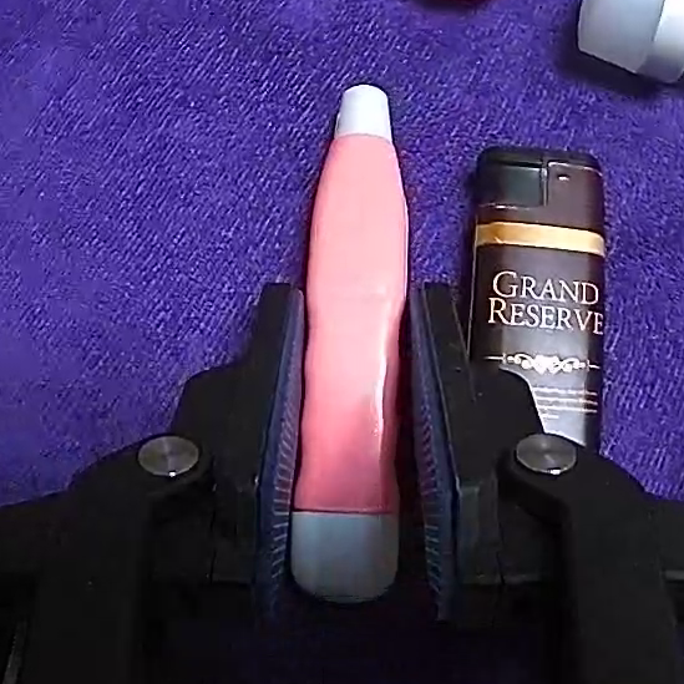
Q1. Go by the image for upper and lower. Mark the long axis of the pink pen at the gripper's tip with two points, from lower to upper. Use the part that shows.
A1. [337, 601] and [366, 85]

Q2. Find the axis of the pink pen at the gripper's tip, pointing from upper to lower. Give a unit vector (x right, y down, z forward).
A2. [-0.06, 0.97, -0.23]

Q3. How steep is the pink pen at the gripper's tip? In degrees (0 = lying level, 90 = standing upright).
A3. 1°

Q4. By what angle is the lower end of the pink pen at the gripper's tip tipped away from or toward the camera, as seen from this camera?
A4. toward the camera by 15°

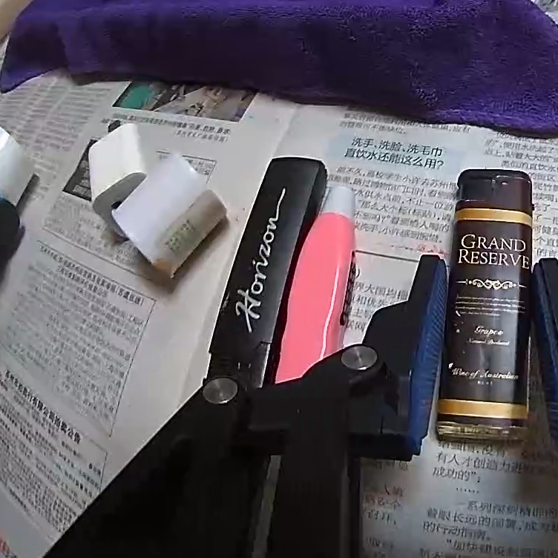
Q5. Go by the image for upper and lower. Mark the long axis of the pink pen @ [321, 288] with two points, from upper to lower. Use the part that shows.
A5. [349, 187] and [297, 389]

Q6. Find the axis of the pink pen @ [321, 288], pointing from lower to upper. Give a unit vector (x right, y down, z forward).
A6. [0.30, -0.90, 0.32]

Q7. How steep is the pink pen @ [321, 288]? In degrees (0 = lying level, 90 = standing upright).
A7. 2°

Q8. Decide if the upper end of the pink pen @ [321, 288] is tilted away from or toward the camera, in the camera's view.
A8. away from the camera

